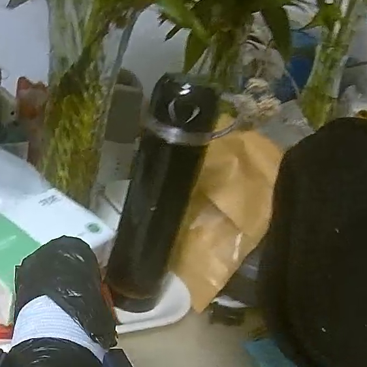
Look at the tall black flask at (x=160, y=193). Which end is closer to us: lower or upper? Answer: Upper.
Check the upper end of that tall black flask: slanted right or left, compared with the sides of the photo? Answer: Right.
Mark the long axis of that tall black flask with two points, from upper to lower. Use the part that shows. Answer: (x=190, y=76) and (x=126, y=309)
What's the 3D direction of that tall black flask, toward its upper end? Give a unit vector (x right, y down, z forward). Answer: (0.27, -0.89, -0.36)
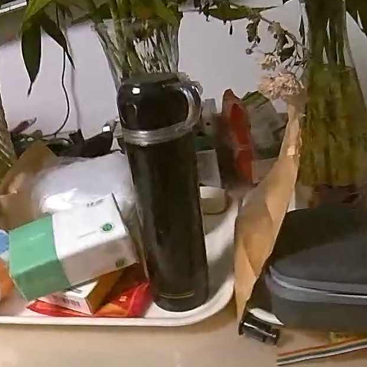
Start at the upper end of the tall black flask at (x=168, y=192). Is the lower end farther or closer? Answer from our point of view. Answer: Farther.
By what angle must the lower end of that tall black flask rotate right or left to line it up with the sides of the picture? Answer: Turn it left by 7°.
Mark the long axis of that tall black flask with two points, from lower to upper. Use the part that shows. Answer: (x=183, y=311) and (x=152, y=74)
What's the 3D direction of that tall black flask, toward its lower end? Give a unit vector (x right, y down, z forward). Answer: (0.10, 0.90, 0.43)
